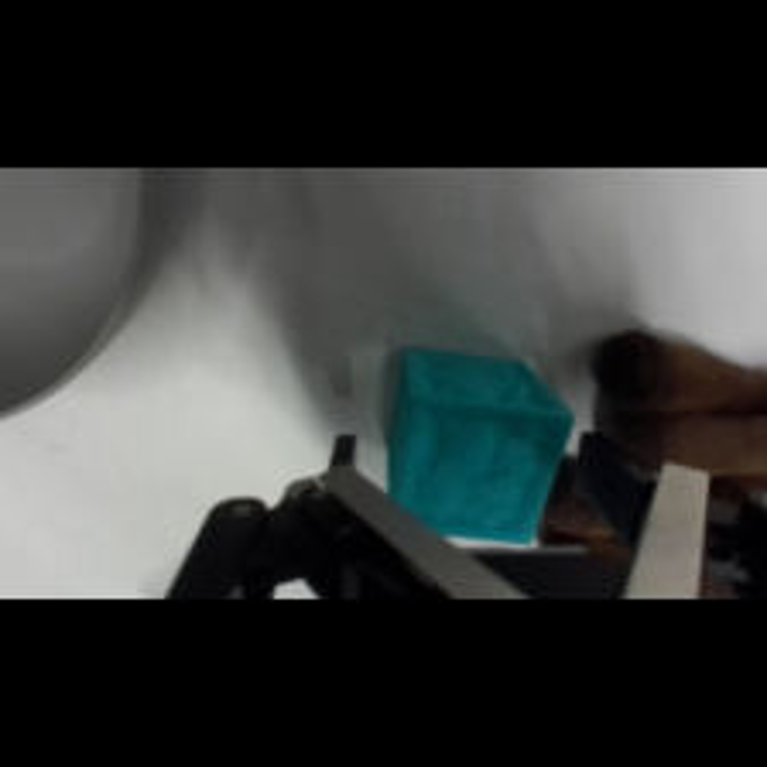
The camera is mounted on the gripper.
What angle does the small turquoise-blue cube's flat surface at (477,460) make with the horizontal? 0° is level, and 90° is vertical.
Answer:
1°
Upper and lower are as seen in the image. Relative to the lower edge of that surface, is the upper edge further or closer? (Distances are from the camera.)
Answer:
closer
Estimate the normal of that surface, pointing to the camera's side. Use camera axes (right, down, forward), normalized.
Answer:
[0.00, 0.35, -0.94]
